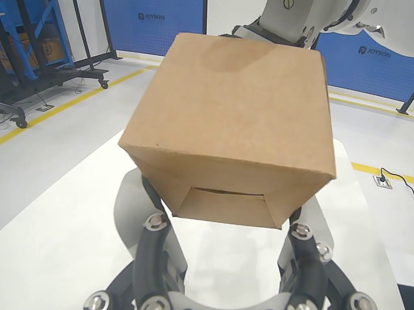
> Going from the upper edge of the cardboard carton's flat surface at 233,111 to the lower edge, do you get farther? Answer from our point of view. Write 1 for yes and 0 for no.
0
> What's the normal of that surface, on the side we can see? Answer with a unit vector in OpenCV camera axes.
(-0.07, -0.56, -0.83)
